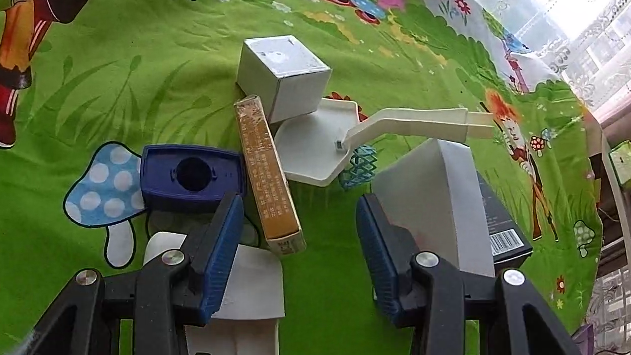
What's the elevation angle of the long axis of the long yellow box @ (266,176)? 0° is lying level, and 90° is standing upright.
11°.
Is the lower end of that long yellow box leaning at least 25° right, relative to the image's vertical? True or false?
False.
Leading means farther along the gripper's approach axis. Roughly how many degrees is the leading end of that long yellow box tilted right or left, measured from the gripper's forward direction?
20° left.
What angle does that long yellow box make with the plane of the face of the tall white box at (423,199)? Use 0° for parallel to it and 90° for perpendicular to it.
17°.
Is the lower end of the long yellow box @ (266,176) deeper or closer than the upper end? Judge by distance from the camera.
Closer.
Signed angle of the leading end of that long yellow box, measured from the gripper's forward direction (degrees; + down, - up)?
-34
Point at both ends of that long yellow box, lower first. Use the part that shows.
(289,254) and (244,98)
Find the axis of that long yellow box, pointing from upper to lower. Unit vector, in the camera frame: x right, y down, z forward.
x=0.32, y=0.83, z=-0.45
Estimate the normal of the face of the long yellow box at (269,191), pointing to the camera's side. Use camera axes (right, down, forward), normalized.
x=-0.10, y=-0.44, z=-0.90
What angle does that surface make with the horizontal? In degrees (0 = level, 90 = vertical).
34°.
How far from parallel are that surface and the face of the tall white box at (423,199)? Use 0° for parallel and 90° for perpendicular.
55°.
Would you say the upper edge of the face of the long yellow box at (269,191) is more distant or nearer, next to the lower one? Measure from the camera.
More distant.
